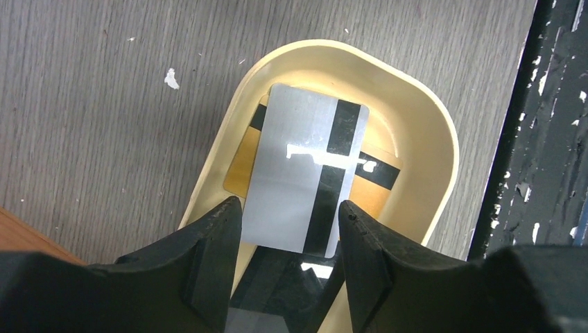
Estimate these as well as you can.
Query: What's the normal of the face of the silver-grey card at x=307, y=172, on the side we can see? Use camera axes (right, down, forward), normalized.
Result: (0.11, 0.09, -0.99)
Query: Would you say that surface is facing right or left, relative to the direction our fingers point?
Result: Right.
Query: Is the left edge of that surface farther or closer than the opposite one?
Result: Closer.
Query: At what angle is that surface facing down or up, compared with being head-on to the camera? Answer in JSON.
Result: {"direction": "down", "degrees": 6}
